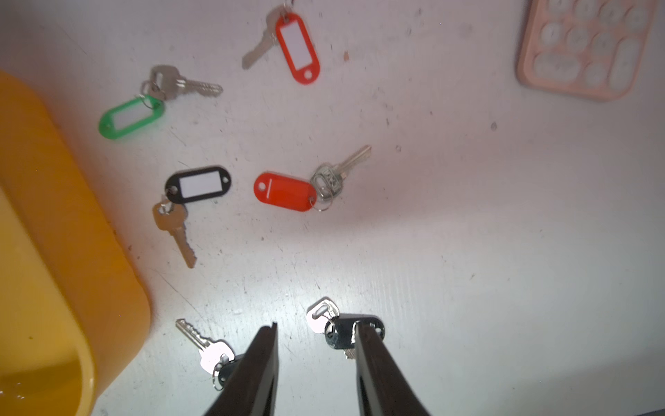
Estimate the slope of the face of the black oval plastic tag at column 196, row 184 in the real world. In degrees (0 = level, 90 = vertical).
3 degrees.
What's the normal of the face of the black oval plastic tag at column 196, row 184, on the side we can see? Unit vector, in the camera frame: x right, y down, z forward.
(0.12, 0.02, -0.99)
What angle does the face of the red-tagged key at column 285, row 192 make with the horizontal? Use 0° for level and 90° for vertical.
1 degree.
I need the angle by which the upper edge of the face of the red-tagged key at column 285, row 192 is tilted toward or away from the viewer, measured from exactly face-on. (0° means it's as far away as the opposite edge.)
Toward by 1 degree.
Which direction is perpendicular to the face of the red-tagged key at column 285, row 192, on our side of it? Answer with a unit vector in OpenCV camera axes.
(0.08, 0.08, -0.99)
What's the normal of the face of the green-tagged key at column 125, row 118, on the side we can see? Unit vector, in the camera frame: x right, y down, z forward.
(0.09, 0.03, -1.00)
